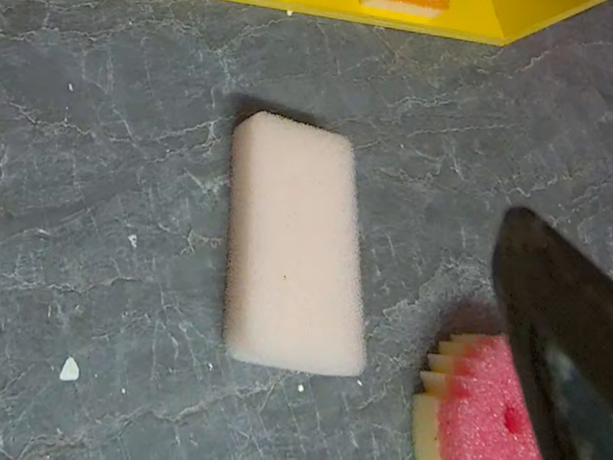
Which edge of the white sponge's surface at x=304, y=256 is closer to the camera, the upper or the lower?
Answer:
Lower
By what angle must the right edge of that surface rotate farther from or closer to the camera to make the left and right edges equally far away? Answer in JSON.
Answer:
{"turn": "closer", "degrees": 33}
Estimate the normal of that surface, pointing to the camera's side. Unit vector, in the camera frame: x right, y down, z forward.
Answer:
x=0.54, y=-0.15, z=-0.83
